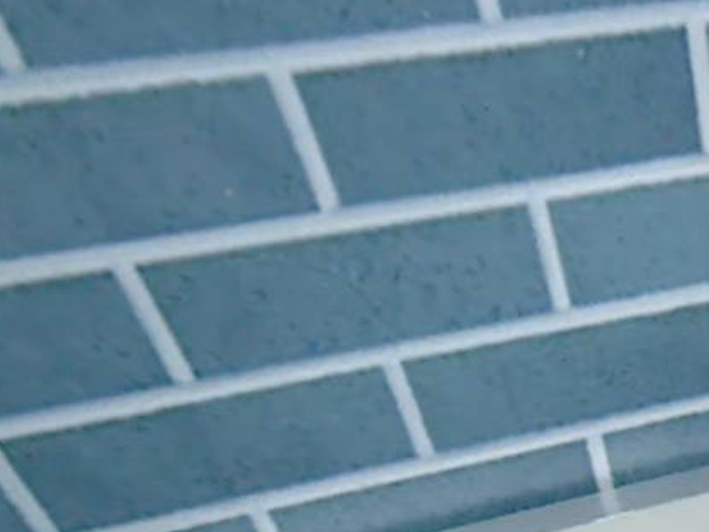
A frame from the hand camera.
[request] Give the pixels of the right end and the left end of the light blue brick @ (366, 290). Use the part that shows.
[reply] (548, 257) and (166, 326)
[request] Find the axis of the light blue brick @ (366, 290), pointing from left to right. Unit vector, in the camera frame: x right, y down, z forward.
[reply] [0.96, -0.29, 0.00]
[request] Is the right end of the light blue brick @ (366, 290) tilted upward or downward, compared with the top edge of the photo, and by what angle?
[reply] Up by 10°
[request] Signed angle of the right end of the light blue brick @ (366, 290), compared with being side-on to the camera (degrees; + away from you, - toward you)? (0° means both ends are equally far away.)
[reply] 0
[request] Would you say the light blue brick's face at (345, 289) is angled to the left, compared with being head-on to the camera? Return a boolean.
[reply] False
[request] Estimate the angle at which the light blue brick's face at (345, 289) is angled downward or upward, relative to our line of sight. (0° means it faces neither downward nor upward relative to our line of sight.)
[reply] Down by 30°
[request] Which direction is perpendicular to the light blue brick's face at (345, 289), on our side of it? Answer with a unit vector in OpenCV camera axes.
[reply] [0.14, 0.48, -0.87]
